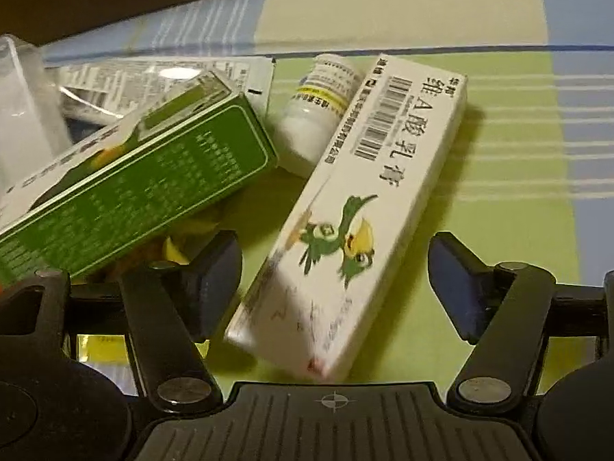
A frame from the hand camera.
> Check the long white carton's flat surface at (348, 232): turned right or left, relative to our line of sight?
Left.
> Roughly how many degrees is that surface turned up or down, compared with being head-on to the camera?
Up by 22 degrees.
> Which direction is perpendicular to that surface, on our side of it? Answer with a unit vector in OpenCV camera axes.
x=-0.23, y=-0.37, z=-0.90
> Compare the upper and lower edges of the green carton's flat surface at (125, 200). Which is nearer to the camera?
The upper edge.
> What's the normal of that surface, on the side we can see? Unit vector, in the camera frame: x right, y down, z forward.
x=0.32, y=0.40, z=-0.86
